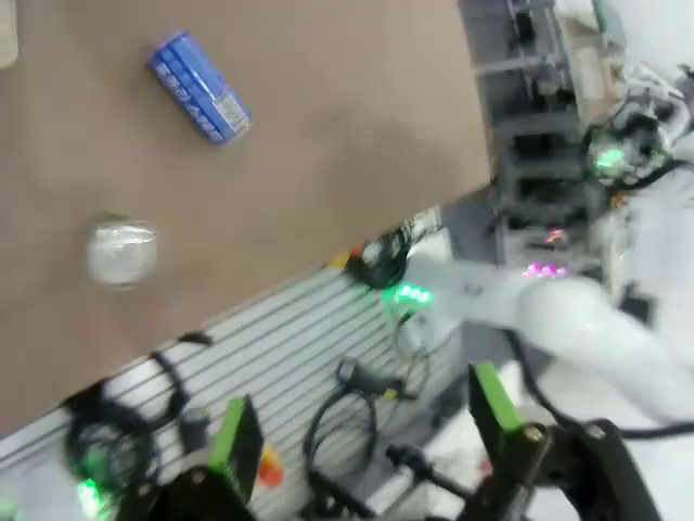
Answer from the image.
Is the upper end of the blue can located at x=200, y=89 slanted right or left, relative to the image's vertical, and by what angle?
left by 39 degrees

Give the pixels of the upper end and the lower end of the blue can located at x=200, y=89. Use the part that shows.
x=162, y=42 and x=238, y=136

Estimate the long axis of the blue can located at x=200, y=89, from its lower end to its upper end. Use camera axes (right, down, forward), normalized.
[-0.53, -0.66, -0.54]

